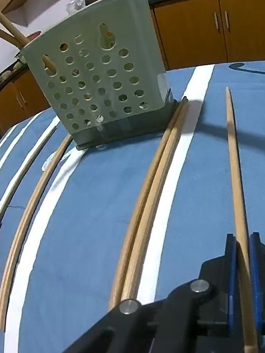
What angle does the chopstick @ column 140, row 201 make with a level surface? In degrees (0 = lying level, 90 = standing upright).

1 degree

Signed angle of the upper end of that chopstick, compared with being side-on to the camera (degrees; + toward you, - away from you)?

-37

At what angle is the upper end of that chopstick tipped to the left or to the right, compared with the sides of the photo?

19 degrees to the right

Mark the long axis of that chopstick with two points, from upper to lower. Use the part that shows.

column 184, row 96 and column 112, row 310

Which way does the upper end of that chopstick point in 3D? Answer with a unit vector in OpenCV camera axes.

[0.33, -0.76, 0.55]

